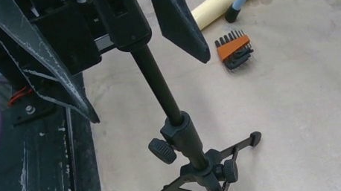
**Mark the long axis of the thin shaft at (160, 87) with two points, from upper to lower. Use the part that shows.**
(139, 48) and (179, 125)

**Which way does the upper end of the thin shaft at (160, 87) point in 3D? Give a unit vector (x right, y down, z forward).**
x=-0.32, y=-0.66, z=-0.68

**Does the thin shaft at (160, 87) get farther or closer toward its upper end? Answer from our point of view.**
Closer.

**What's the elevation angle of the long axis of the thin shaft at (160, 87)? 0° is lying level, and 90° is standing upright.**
88 deg.

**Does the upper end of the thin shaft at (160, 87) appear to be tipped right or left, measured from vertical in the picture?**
Left.

